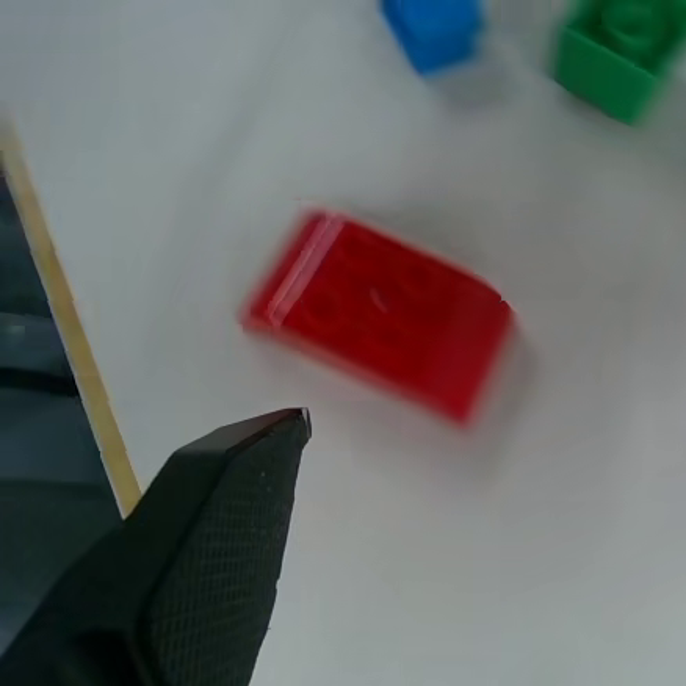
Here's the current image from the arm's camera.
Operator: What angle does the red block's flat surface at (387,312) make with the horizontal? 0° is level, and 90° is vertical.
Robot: 5°.
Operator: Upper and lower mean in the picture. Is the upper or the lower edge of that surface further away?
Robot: Upper.
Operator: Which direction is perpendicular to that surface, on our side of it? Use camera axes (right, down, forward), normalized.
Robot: x=-0.18, y=-0.27, z=-0.95
